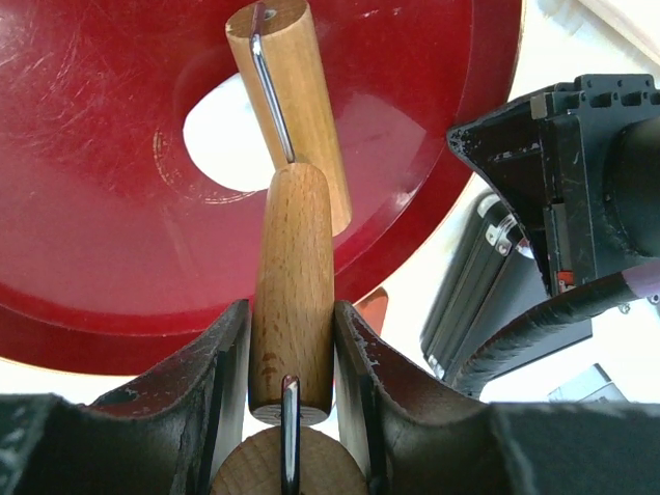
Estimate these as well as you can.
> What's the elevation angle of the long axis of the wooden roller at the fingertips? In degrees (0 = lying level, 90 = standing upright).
65 degrees.
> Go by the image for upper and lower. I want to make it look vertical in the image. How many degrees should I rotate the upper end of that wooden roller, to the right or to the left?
Turn it 2 degrees left.
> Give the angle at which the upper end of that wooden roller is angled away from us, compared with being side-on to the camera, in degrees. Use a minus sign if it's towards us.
36
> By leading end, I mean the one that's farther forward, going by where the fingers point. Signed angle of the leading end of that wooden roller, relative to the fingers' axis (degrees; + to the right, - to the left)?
1
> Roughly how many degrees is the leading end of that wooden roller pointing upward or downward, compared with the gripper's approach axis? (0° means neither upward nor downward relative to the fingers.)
2 degrees up.
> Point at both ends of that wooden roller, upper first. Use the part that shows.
[300, 163] and [292, 424]
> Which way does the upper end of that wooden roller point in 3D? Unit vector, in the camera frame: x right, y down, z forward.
x=-0.02, y=-0.79, z=0.62
